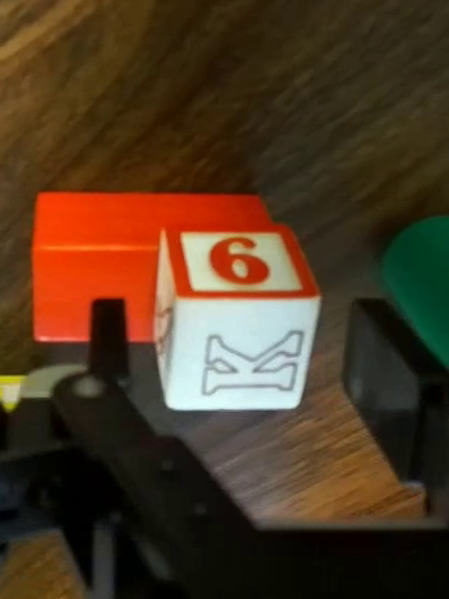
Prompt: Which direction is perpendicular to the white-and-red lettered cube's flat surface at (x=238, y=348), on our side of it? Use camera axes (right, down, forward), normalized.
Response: [0.16, 0.58, -0.80]

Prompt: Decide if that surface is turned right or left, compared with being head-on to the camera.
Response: Right

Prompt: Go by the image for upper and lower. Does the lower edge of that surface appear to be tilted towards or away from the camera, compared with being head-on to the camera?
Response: Away from the camera

